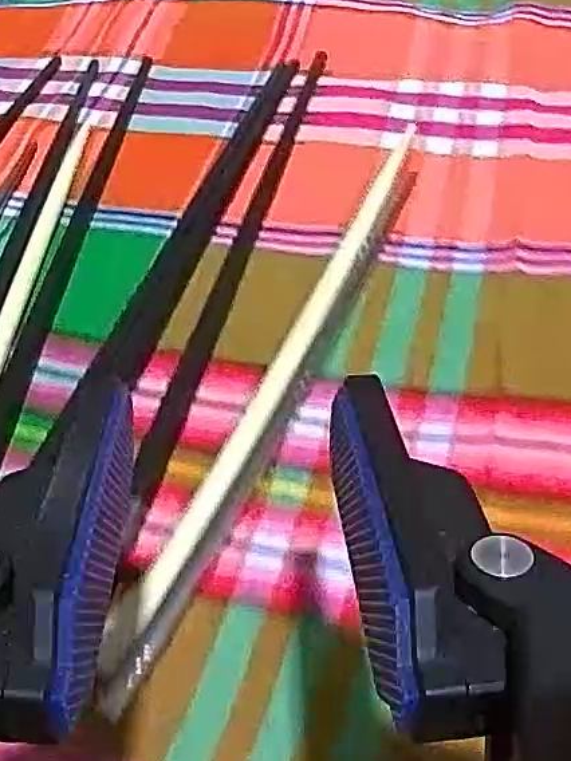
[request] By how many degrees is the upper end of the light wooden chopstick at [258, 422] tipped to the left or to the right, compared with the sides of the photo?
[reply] 29° right.
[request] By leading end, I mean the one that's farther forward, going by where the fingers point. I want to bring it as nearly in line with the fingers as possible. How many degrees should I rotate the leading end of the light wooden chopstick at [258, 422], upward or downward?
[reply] Turn it 31° down.
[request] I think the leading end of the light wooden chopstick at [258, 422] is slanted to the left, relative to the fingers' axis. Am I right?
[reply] No.
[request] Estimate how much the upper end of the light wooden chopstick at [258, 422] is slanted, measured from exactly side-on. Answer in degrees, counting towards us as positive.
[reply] -32
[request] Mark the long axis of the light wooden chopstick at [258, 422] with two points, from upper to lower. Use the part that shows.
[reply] [412, 128] and [91, 705]
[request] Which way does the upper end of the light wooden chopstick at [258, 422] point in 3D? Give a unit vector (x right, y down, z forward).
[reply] [0.41, -0.76, 0.50]
